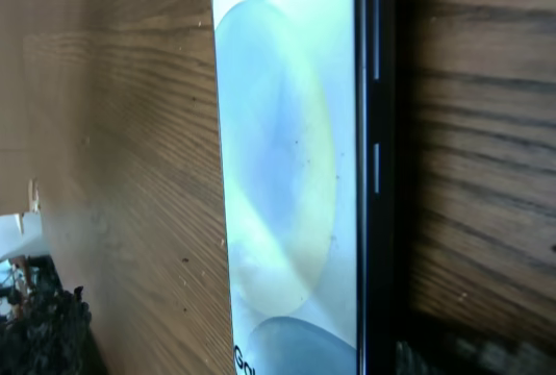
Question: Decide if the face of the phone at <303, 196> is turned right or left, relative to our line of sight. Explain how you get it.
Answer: Normal (right, down, forward): [-0.73, 0.13, -0.67]
Result: Left.

